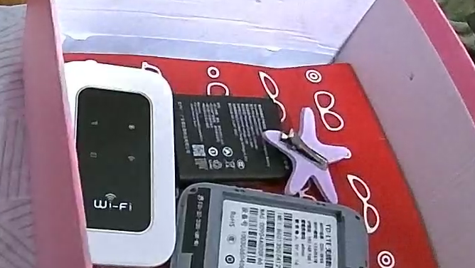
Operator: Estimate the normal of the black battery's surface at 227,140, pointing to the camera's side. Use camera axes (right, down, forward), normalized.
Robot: x=0.31, y=-0.54, z=-0.78
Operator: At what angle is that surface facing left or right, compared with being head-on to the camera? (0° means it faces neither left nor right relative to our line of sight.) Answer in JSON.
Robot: {"direction": "right", "degrees": 21}
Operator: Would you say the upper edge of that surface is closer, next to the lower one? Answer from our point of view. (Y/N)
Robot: N
